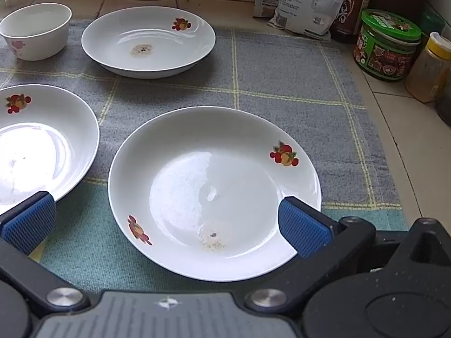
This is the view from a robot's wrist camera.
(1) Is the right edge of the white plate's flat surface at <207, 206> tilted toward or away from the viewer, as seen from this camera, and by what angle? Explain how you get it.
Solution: Normal (right, down, forward): [0.15, -0.62, -0.77]
Result: away by 8°
